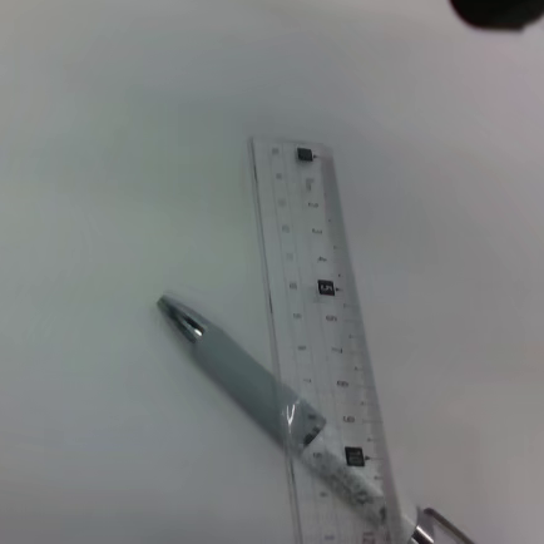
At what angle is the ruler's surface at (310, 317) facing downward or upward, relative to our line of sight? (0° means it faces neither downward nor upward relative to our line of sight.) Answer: up by 22 deg
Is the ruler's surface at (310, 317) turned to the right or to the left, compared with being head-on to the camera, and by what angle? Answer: right by 20 deg
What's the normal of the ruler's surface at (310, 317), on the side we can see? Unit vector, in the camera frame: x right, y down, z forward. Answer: x=0.28, y=-0.41, z=-0.87
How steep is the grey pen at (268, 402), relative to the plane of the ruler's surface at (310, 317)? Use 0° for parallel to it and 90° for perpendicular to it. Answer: 2 deg
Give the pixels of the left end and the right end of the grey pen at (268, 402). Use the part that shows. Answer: (160, 298) and (387, 519)
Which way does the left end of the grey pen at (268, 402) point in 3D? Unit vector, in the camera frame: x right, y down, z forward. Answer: x=-0.73, y=-0.68, z=0.05
